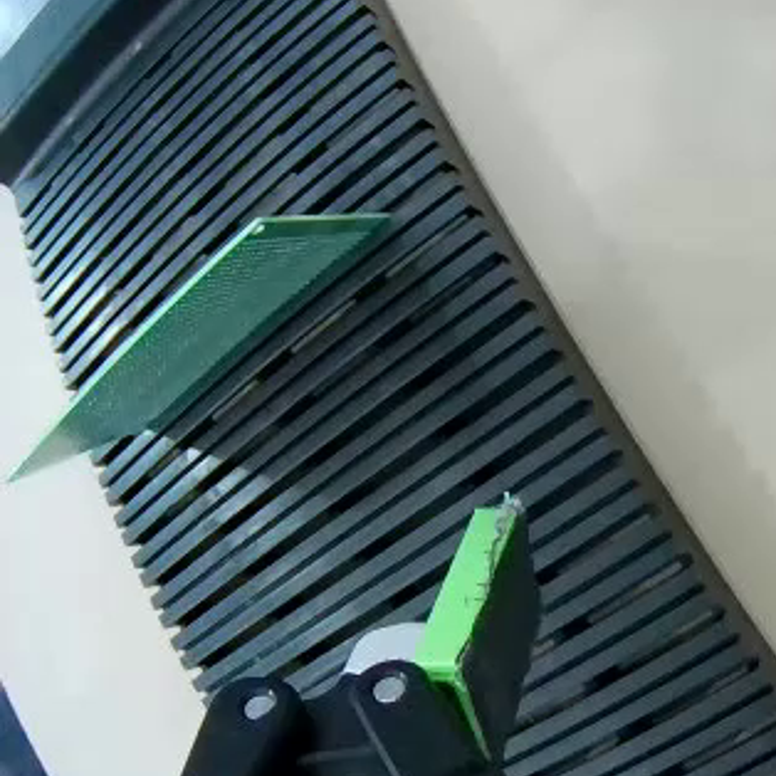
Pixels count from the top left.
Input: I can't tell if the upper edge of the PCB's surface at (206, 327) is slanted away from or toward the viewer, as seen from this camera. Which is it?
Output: Toward
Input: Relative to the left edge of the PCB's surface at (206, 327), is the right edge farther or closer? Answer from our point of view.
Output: Farther
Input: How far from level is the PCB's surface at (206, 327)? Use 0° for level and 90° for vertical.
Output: 79°
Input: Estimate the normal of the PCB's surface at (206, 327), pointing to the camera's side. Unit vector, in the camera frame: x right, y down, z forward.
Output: [0.54, 0.84, -0.11]
